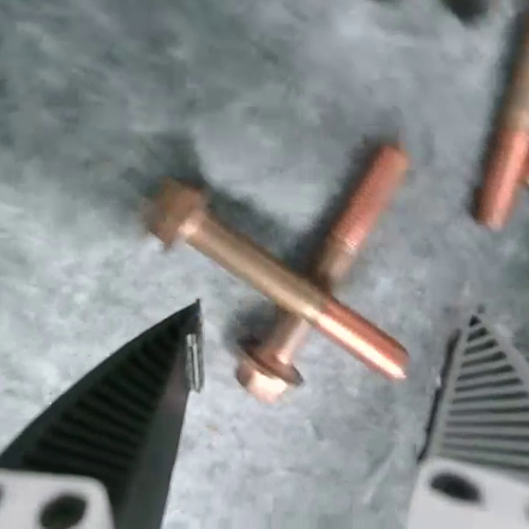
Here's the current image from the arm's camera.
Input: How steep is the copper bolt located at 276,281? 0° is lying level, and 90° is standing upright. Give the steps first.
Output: Ends: left 154,197; right 407,371
Axis, right to left (right, down, forward): [-0.79, -0.54, -0.29]
Up: [0.24, 0.31, -0.92]
Result: 5°
